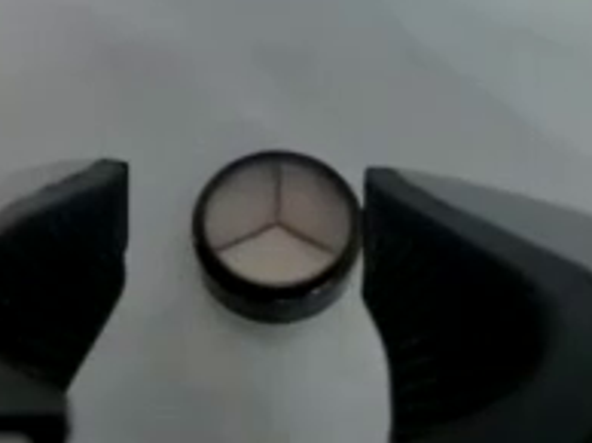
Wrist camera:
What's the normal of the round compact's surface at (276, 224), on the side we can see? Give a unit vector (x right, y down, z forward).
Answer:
x=0.02, y=-0.48, z=-0.88
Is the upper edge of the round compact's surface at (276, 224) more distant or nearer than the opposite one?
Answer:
more distant
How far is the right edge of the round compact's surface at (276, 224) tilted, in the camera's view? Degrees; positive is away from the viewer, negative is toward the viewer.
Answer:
0
